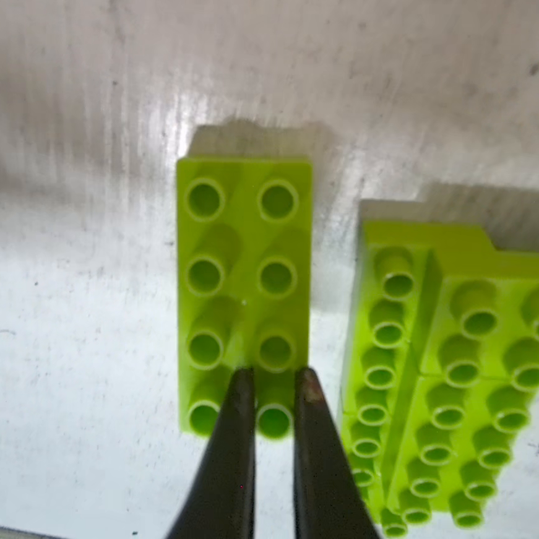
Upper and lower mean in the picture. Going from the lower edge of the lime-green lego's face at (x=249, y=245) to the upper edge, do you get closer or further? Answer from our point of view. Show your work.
Normal (right, down, forward): x=-0.03, y=0.41, z=-0.91
Result: closer
